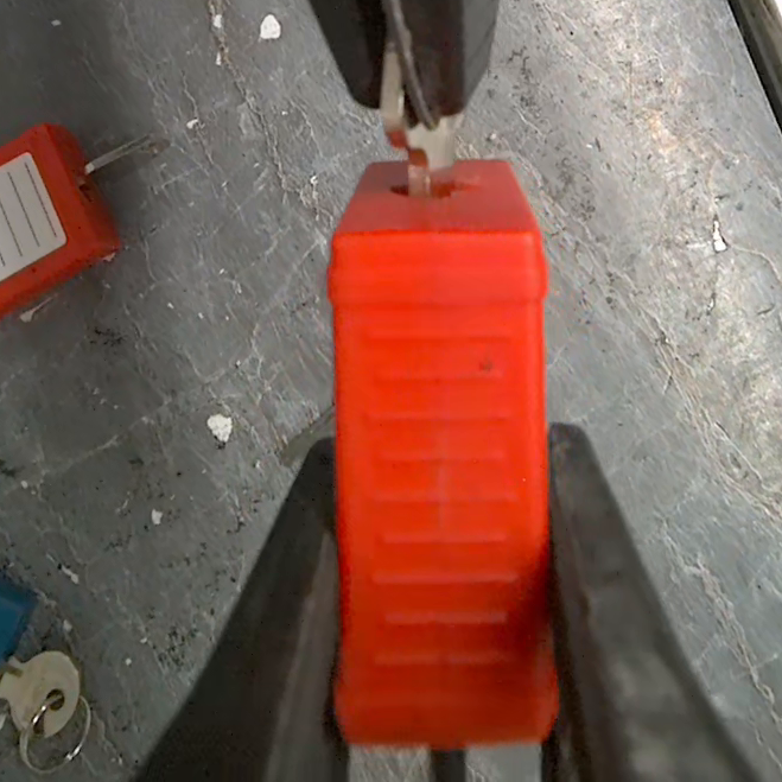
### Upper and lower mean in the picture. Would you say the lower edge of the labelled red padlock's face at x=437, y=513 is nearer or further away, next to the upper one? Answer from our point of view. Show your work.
Normal (right, down, forward): [-0.04, 0.44, -0.90]
Result: Further away

